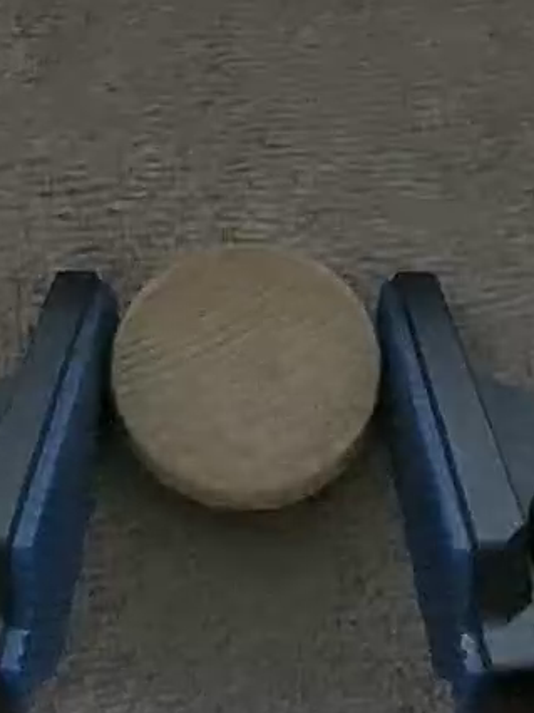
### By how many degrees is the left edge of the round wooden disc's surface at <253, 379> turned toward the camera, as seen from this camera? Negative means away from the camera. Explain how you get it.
Normal (right, down, forward): [-0.02, -0.24, -0.97]
Result: -2

